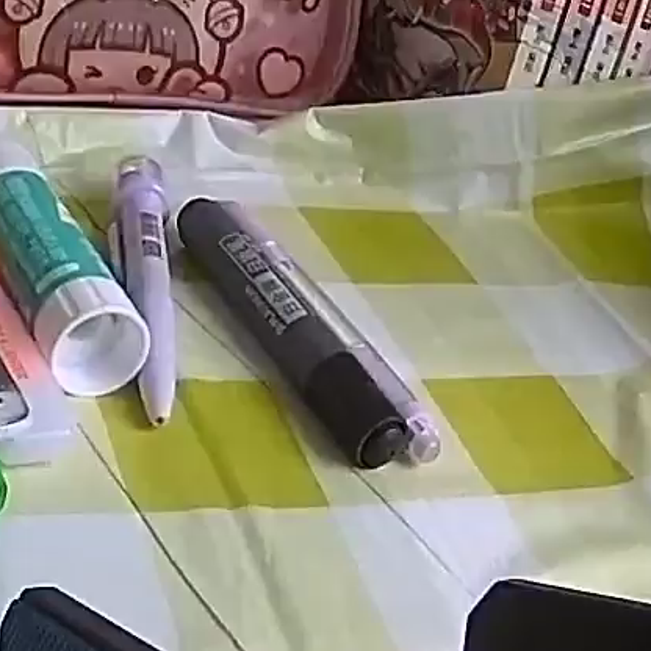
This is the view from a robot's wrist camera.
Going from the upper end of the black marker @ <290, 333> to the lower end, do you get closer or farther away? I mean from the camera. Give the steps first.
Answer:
Ends: lower <389, 466>; upper <184, 203>
Axis, upper to lower (right, down, forward): x=0.50, y=0.57, z=-0.66
Result: Closer.
